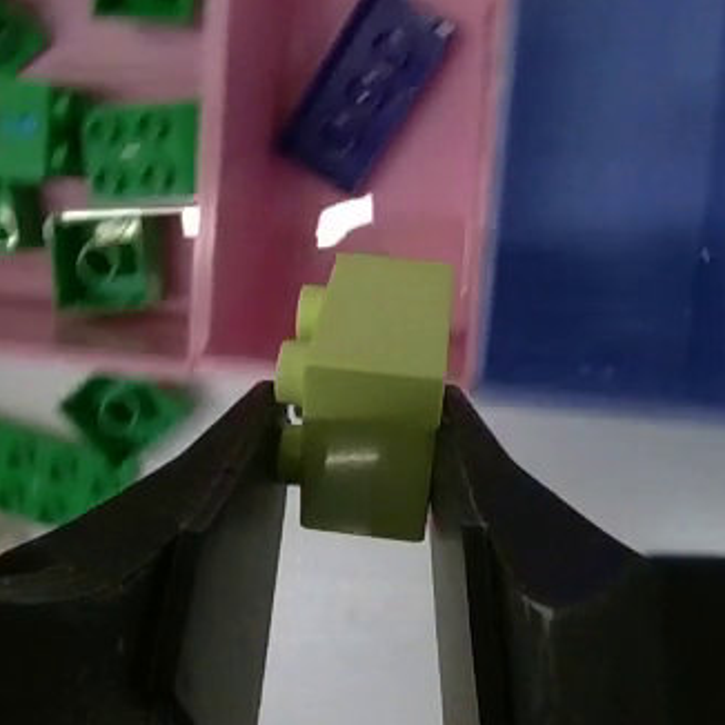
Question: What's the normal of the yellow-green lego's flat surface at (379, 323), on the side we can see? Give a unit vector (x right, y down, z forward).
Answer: x=0.04, y=-0.78, z=-0.62

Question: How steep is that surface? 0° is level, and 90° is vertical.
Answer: 63°

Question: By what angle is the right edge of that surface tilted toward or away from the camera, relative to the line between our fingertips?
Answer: away by 3°

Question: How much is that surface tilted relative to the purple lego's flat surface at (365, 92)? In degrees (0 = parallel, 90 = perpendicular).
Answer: 60°

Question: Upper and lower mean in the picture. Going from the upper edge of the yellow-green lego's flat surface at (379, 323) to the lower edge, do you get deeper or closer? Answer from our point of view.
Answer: closer

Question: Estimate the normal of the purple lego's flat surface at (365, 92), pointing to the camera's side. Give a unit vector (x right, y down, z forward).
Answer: x=-0.13, y=0.15, z=-0.98

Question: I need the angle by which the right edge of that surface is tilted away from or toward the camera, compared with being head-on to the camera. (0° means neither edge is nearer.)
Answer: toward by 7°

